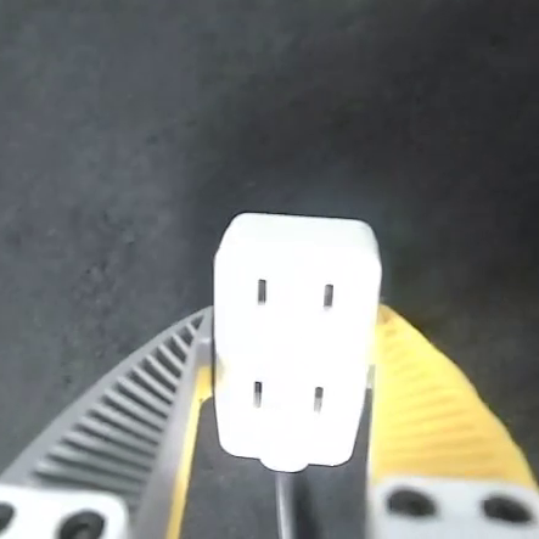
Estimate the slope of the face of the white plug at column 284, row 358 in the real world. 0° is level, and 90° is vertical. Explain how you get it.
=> Normal (right, down, forward): [-0.07, 0.41, -0.91]
Up: [-0.05, 0.40, -0.92]
Result: 1°
